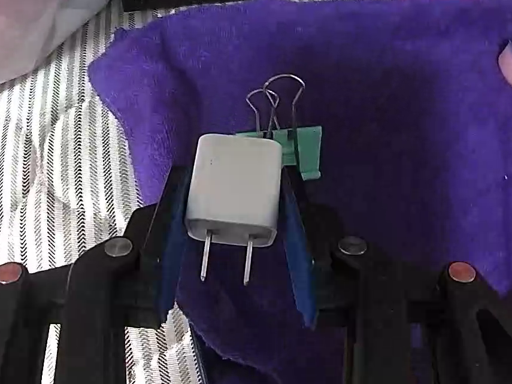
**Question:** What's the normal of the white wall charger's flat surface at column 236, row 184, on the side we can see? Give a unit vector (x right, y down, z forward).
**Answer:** [0.10, -0.22, -0.97]

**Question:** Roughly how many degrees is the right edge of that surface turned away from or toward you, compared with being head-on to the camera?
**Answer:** Away from me by 3 degrees.

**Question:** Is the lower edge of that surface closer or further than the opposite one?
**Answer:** Closer.

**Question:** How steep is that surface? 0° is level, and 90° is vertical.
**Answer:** 4 degrees.

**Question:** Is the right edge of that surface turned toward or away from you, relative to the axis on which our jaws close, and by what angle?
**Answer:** Away from me by 2 degrees.

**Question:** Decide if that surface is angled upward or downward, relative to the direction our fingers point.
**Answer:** Upward.

